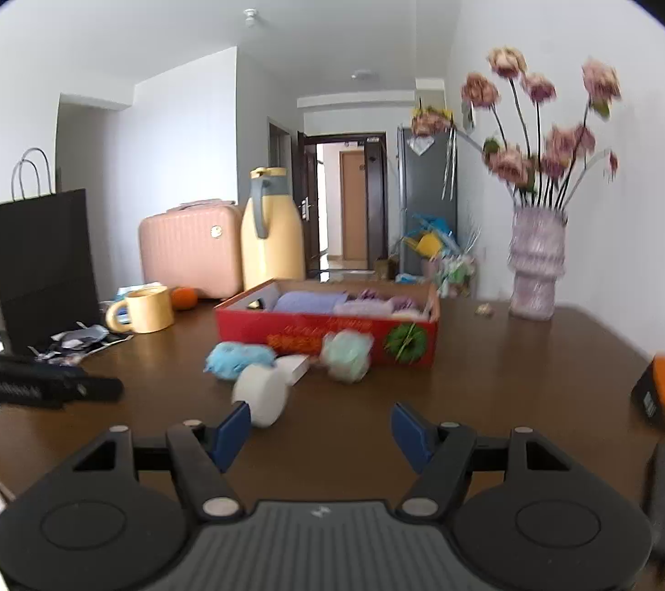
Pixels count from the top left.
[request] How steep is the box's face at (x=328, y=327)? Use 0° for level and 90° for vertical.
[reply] 88 deg
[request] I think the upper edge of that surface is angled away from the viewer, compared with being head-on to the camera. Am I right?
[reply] no
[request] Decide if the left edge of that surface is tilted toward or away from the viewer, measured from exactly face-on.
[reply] away
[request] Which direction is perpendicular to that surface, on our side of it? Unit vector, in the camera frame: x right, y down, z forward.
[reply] [-0.24, 0.26, -0.93]
